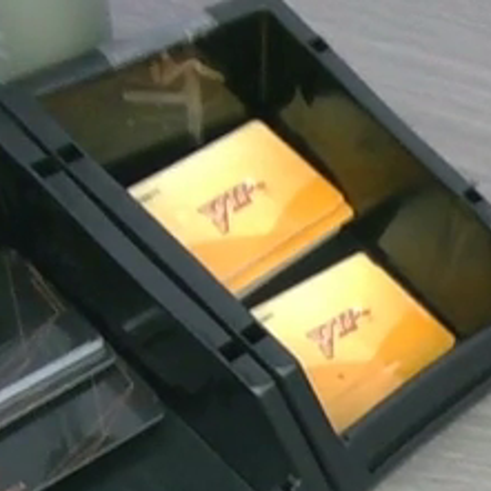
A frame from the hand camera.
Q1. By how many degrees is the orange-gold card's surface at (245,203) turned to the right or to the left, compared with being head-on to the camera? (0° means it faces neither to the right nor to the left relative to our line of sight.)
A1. 5 deg right

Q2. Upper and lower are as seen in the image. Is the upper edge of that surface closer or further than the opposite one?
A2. Further

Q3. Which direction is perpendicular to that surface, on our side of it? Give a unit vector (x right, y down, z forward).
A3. [0.07, -0.57, -0.82]

